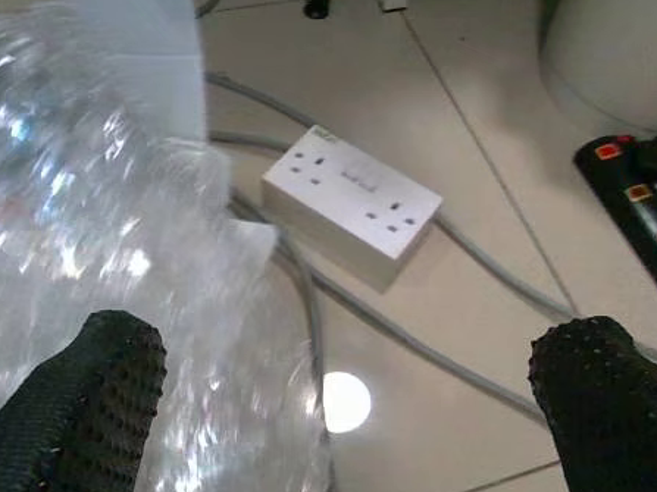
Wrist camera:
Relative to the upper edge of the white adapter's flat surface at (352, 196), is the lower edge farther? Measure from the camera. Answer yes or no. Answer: no
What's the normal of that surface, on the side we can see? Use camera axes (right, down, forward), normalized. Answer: [0.07, -0.54, -0.84]
